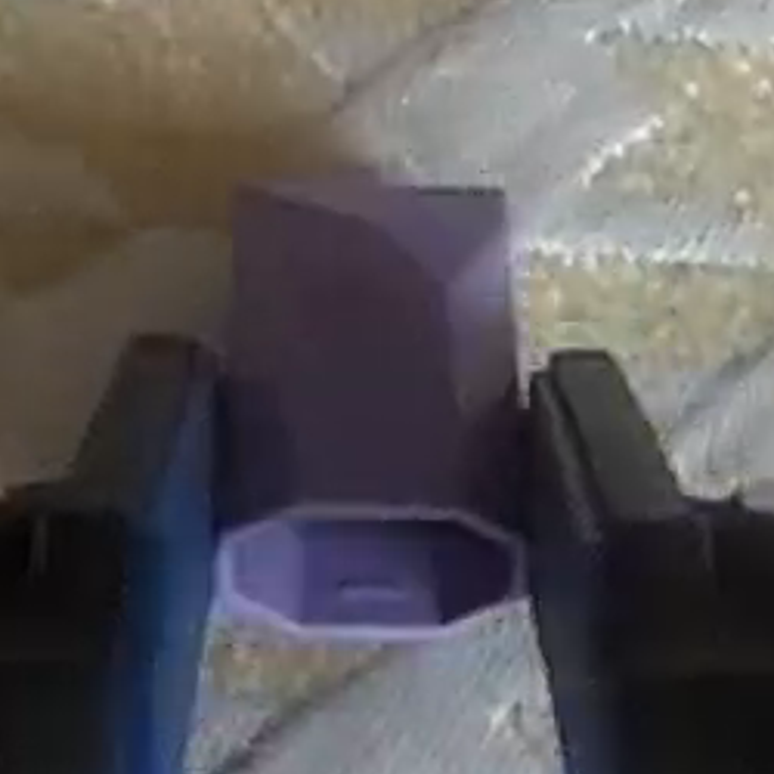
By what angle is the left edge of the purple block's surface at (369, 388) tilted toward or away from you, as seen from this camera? away by 11°
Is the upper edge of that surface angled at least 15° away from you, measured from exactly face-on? yes
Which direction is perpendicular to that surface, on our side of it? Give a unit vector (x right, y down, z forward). [-0.17, -0.39, -0.90]
